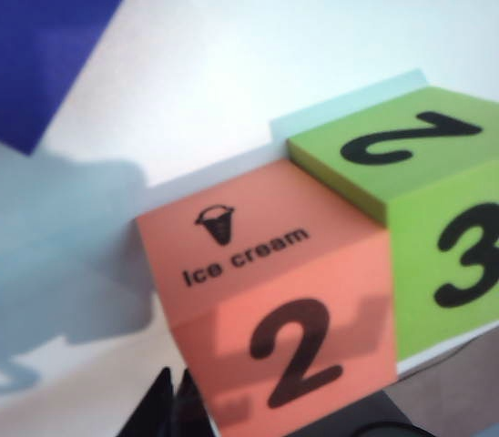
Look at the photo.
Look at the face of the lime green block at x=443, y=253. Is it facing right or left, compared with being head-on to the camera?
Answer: Right
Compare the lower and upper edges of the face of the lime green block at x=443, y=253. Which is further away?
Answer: Lower
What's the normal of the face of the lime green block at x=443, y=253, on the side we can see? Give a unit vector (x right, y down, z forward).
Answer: (0.32, 0.44, -0.84)
